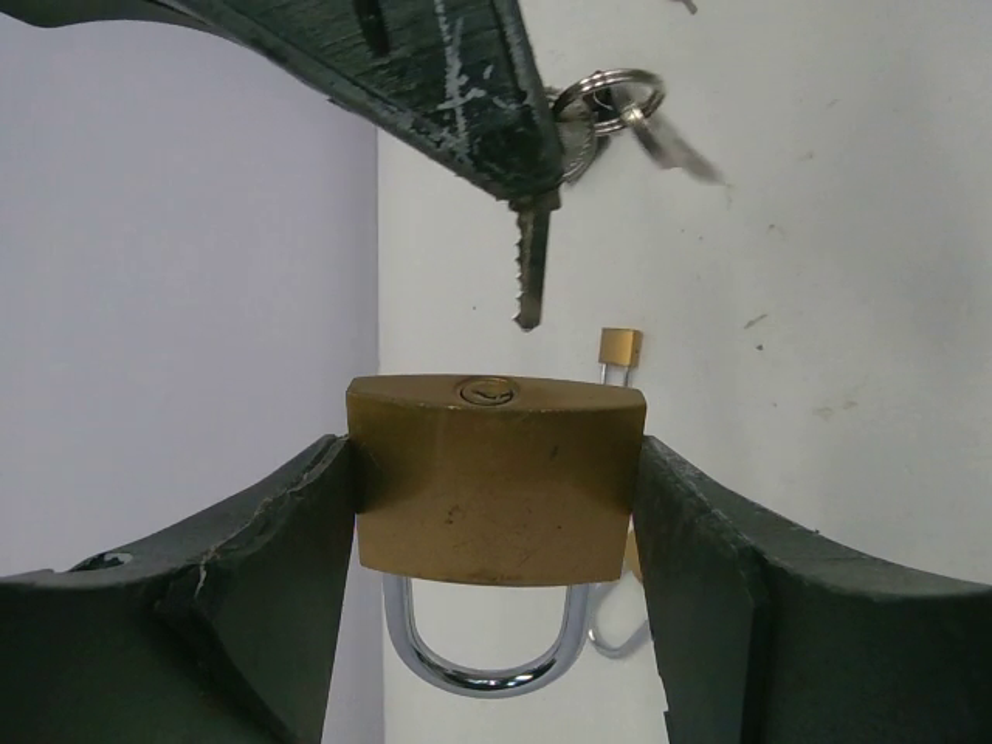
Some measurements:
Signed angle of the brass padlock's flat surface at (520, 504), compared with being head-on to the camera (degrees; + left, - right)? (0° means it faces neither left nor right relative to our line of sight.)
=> -7
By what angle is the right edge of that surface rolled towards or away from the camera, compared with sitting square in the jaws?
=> away by 5 deg
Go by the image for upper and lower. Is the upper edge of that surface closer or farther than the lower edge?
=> closer
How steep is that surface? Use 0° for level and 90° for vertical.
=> 61 deg
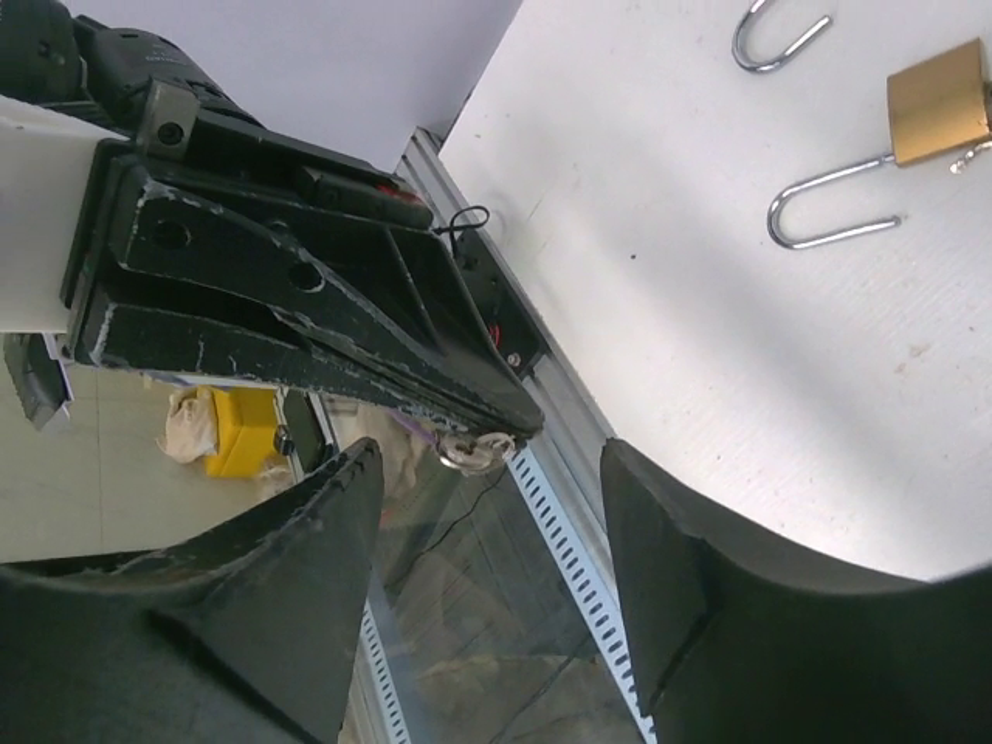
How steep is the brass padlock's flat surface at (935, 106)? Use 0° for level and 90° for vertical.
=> 1 deg
